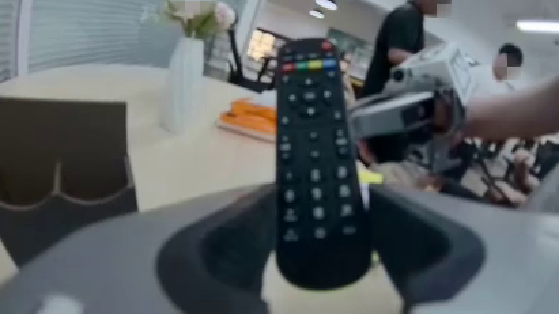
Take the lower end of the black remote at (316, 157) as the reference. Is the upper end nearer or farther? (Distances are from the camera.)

Farther

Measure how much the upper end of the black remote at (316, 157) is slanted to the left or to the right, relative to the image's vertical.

Left by 5 degrees

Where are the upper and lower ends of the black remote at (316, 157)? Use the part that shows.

(307, 39) and (327, 289)

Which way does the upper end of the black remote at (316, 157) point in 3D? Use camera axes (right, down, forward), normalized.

[0.00, -0.97, 0.25]

